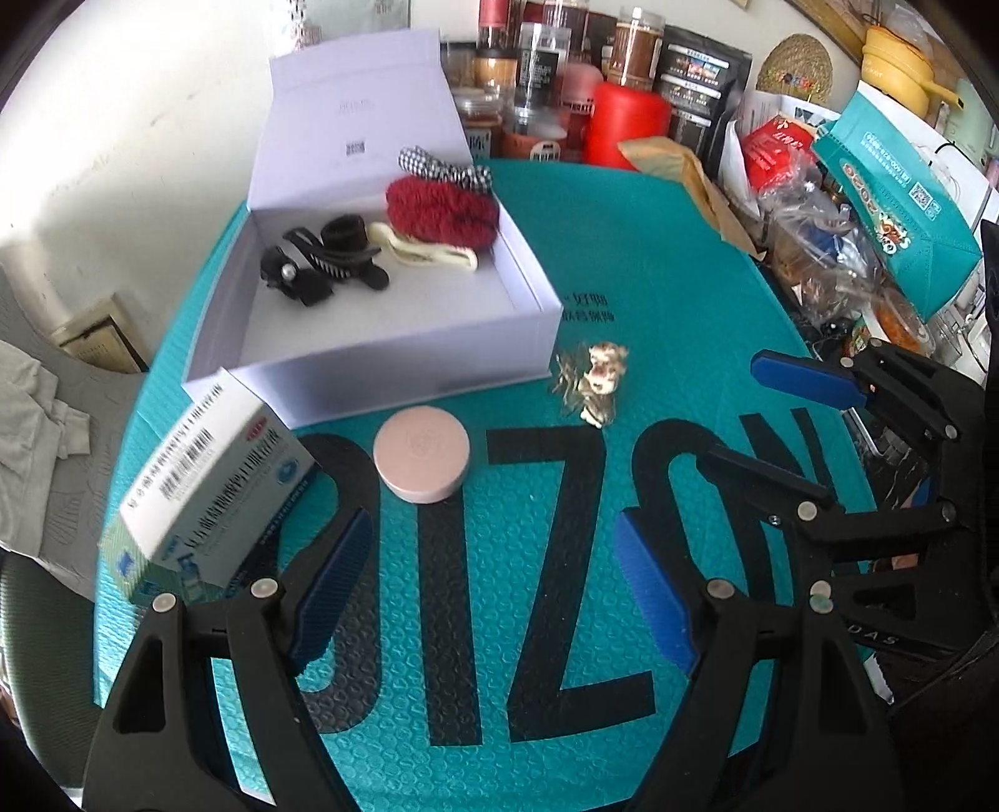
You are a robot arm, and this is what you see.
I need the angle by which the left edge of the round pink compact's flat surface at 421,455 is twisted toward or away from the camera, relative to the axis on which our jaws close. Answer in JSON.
{"direction": "toward", "degrees": 2}
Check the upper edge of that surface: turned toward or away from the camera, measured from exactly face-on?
away
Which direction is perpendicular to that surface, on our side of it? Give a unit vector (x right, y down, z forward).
[0.07, -0.51, -0.86]
